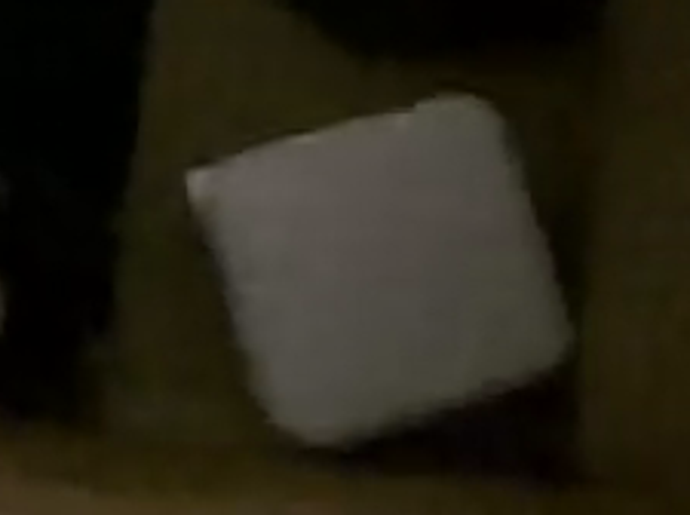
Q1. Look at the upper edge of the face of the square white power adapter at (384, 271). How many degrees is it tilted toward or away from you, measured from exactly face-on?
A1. 0 degrees

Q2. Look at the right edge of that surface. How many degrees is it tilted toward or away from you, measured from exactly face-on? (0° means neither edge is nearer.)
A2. 5 degrees away

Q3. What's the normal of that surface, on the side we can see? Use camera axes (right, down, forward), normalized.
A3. (0.07, -0.01, -1.00)

